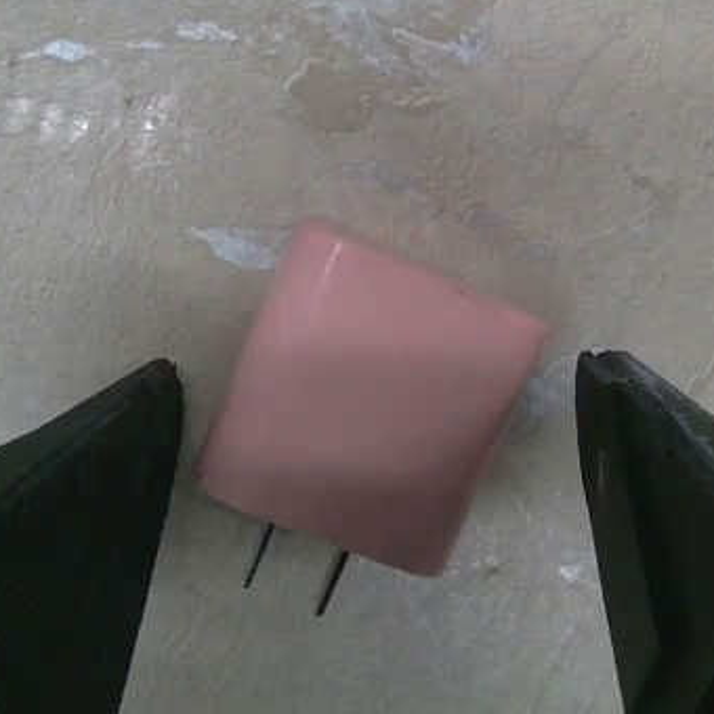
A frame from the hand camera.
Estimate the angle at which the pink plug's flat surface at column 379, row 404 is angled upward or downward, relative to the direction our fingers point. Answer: 44° up
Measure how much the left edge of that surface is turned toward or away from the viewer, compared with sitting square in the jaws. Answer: 7° toward
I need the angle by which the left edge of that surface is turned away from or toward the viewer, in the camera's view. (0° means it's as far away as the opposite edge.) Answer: 4° toward
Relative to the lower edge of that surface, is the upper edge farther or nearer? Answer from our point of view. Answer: nearer
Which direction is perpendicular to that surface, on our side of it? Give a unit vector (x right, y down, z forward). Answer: x=0.04, y=0.22, z=-0.98
